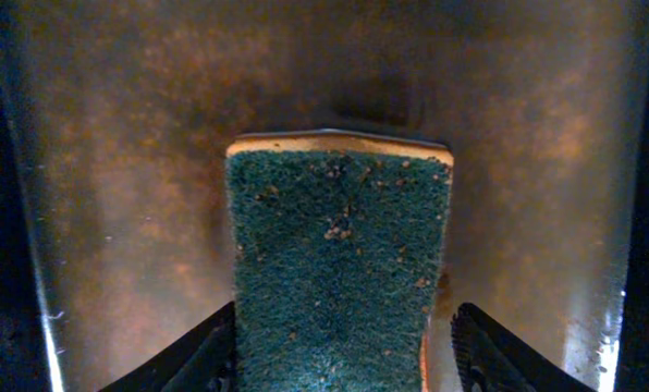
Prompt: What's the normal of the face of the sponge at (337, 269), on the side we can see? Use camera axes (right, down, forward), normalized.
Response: (-0.05, 0.15, -0.99)

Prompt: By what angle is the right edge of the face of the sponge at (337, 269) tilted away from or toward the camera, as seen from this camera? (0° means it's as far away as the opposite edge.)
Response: 1 degree toward the camera

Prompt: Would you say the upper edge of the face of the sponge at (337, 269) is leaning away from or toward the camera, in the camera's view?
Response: Toward the camera

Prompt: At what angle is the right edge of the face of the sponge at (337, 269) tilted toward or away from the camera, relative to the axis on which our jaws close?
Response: 1 degree away from the camera

